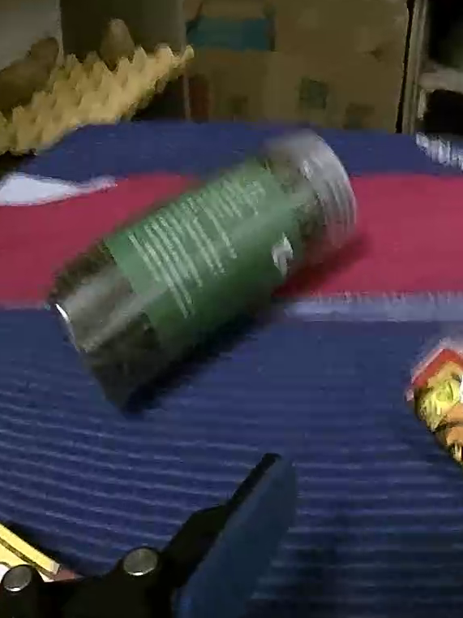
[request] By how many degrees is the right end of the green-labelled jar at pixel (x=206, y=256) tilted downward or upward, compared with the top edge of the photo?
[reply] 35° upward
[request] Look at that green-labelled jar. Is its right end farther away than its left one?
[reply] yes
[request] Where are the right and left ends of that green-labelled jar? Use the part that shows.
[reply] (x=344, y=169) and (x=79, y=355)
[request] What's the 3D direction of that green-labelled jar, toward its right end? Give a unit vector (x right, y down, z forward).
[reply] [0.77, -0.57, 0.28]
